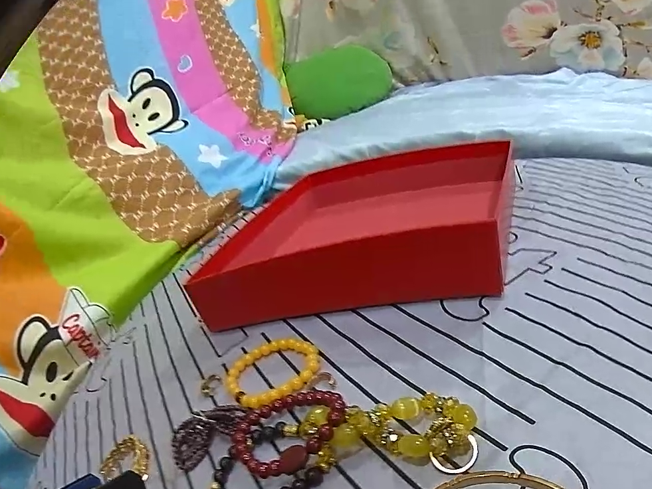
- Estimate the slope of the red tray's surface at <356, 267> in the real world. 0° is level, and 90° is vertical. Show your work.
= Normal (right, down, forward): (-0.35, 0.49, -0.80)
Up: (-0.34, -0.87, -0.35)
Result: 88 deg
